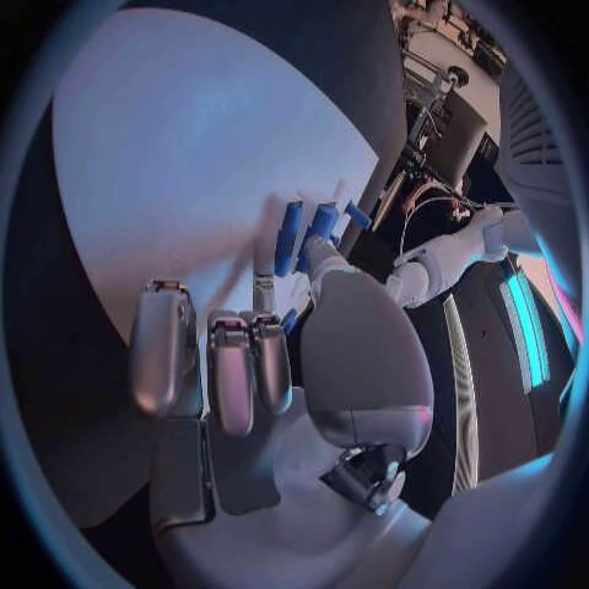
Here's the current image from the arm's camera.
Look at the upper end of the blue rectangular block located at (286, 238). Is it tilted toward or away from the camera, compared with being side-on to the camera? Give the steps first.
Ends: upper (297, 199); lower (276, 276)
Axis, lower to upper (right, down, forward): [0.30, -0.65, -0.69]
Result: toward
